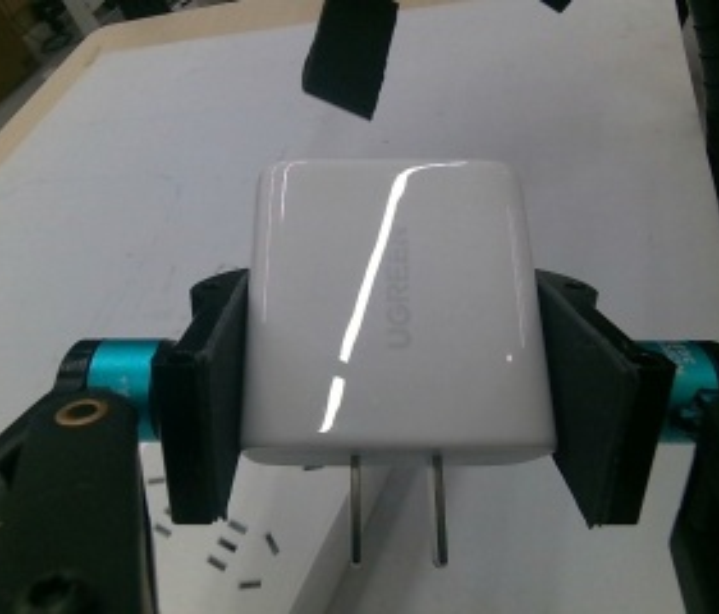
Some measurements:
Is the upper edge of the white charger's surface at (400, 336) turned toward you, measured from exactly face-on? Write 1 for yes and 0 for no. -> 0
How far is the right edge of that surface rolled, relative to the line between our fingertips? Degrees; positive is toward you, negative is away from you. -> -2
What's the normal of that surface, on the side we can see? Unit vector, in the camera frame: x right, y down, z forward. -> x=0.06, y=-0.36, z=-0.93
